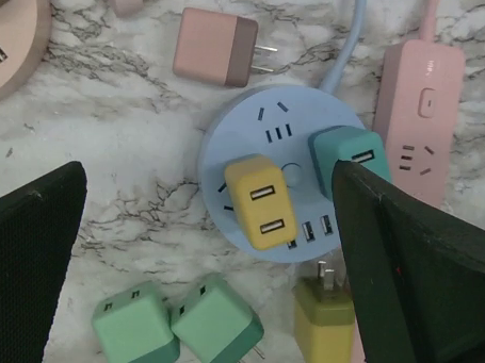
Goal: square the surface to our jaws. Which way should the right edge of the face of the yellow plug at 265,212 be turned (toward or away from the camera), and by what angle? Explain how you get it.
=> Normal (right, down, forward): x=0.18, y=0.19, z=-0.97
Line between the fingertips: x=1.00, y=0.00, z=0.04
Result: Turn it 8° toward the camera
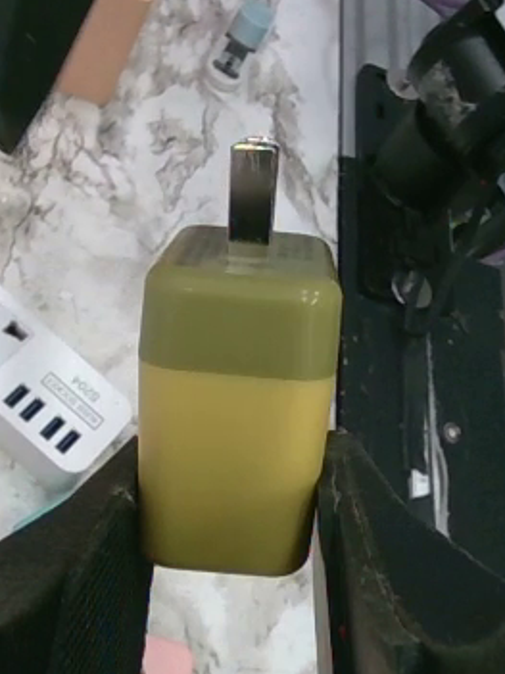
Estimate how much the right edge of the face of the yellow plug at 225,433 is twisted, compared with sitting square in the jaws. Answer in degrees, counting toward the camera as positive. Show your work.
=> Normal (right, down, forward): x=-0.05, y=0.33, z=-0.94
Line between the fingertips: x=1.00, y=0.00, z=-0.02
Result: 2
